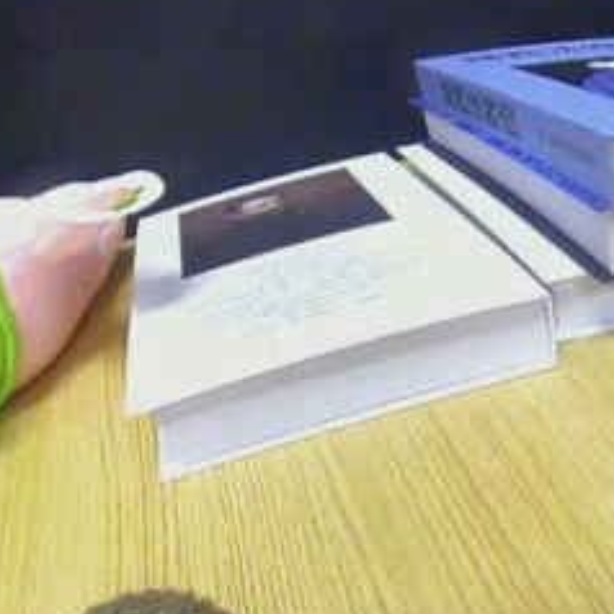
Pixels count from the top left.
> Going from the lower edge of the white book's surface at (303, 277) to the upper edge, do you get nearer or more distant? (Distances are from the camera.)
more distant
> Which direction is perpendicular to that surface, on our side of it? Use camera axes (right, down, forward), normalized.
(-0.27, -0.86, -0.44)
